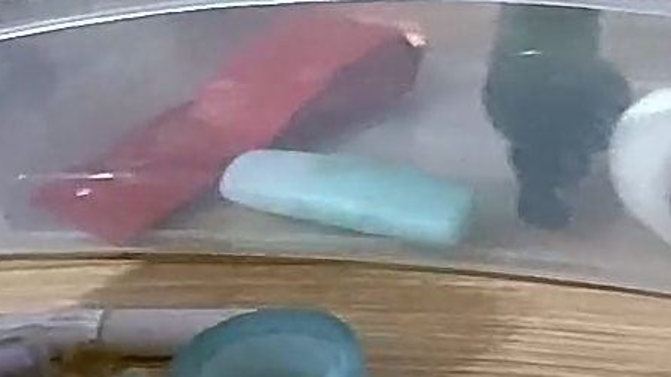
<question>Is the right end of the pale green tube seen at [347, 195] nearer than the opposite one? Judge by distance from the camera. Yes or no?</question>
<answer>Yes</answer>
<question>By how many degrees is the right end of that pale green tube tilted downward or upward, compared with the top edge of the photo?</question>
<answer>Downward by 10 deg</answer>
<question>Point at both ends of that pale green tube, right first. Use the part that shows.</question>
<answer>[472, 221] and [221, 175]</answer>
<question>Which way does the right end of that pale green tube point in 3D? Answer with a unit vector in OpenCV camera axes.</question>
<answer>x=0.95, y=0.18, z=-0.24</answer>
